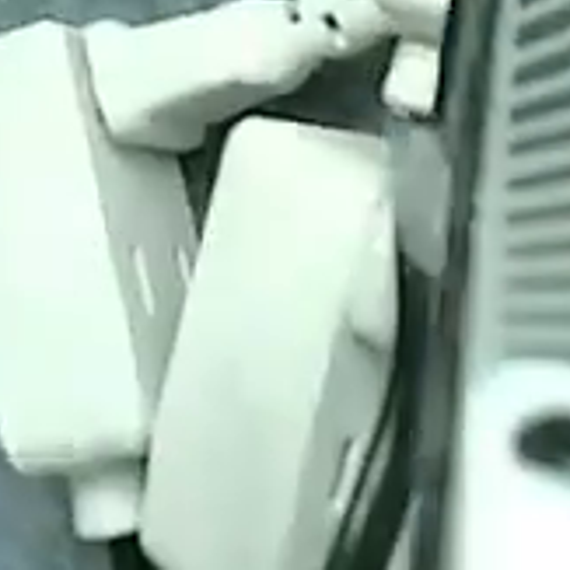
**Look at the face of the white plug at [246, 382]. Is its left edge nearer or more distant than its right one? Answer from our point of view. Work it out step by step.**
Normal (right, down, forward): (-0.47, 0.05, -0.88)
Result: More distant.

